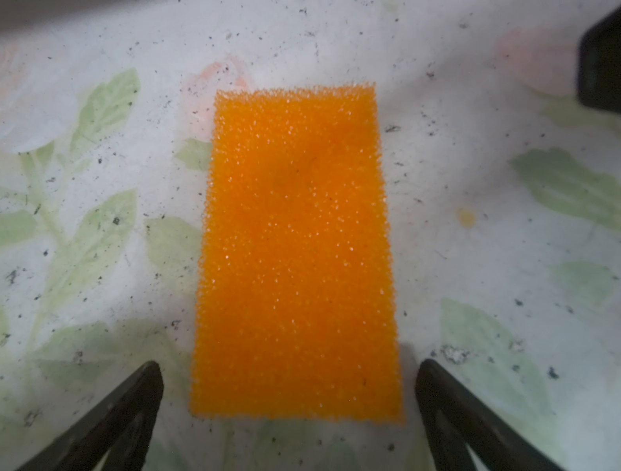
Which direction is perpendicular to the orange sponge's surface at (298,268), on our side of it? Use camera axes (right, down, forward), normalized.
(0.01, -0.22, -0.98)

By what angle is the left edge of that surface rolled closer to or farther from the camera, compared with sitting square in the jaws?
farther from the camera by 4 deg

